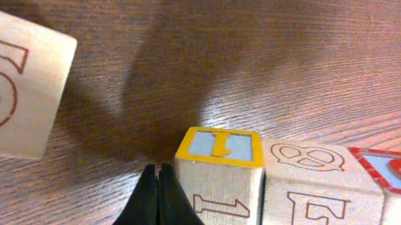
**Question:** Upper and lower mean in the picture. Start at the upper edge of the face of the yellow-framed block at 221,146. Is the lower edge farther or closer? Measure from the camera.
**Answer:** Closer.

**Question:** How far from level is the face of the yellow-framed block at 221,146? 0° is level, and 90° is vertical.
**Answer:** 87 deg.

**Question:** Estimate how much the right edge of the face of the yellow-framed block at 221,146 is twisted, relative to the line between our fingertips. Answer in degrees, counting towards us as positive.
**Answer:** 2

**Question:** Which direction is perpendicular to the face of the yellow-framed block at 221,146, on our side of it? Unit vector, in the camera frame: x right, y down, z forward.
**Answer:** [0.02, -0.93, -0.36]

